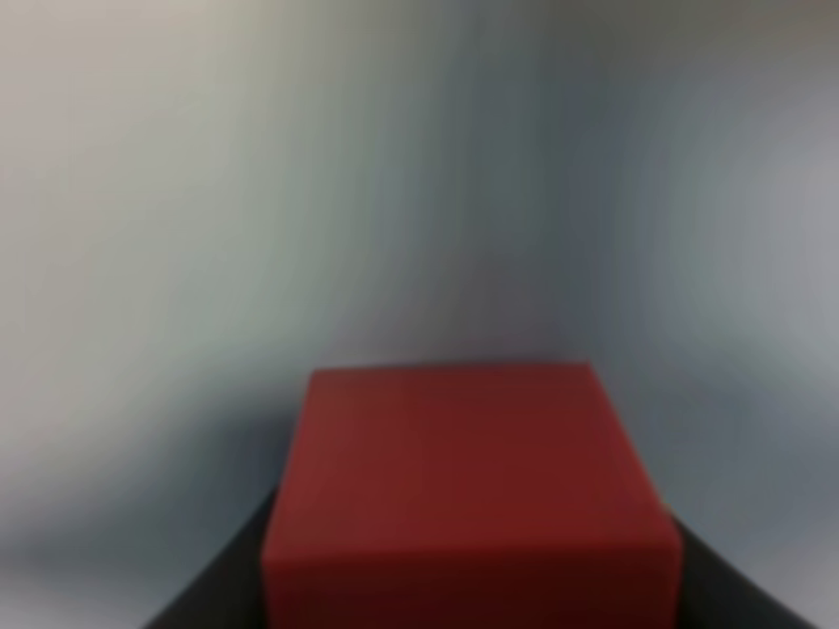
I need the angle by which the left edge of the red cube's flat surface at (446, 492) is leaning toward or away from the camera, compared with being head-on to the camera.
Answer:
toward by 2 degrees
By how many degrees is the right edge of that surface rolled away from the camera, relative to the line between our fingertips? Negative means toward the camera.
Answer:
0
